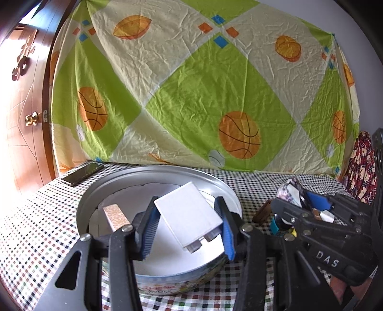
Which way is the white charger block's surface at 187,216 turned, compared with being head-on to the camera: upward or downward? Up
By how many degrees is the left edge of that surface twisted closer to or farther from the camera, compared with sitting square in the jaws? 0°
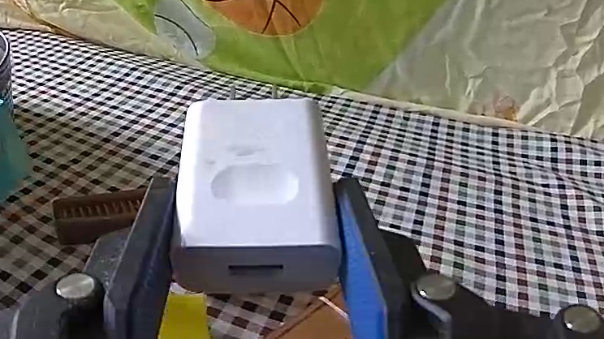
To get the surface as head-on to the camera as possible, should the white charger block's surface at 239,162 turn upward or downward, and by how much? Turn it 38° down
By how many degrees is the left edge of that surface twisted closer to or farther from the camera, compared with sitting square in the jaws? 2° farther
